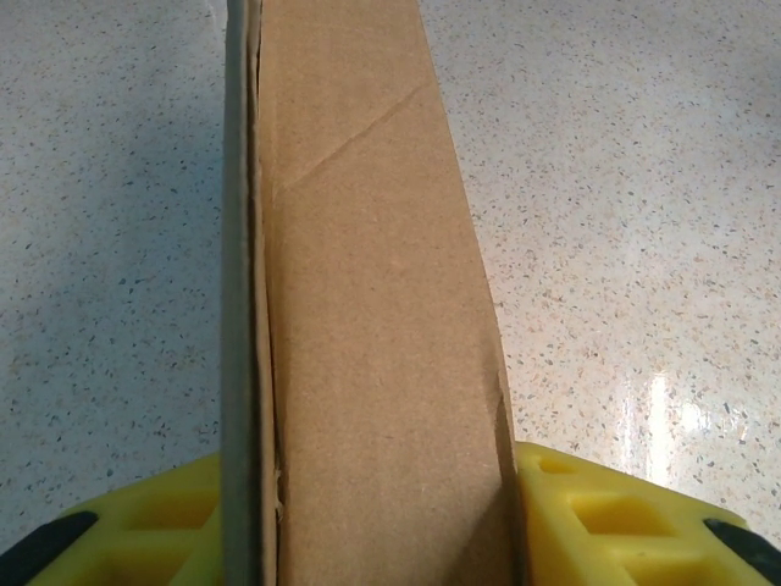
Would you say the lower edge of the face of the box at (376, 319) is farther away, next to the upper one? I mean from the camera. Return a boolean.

false

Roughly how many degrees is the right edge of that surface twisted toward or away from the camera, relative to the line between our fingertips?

11° away from the camera

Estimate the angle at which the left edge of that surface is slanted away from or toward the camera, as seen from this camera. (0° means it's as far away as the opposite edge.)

10° toward the camera

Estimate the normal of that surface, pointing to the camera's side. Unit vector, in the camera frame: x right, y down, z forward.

[0.18, -0.47, -0.86]

